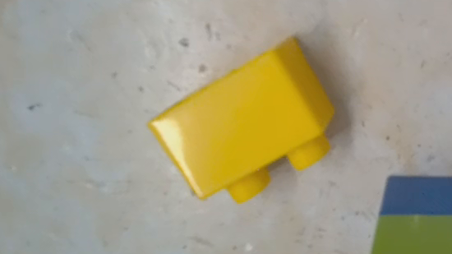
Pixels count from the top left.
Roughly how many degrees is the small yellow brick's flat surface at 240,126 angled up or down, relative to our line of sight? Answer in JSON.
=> {"direction": "down", "degrees": 20}
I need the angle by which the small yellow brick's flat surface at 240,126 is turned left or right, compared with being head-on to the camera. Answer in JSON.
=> {"direction": "left", "degrees": 19}
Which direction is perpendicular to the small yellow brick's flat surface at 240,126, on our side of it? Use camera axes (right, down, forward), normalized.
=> x=-0.33, y=0.32, z=-0.89
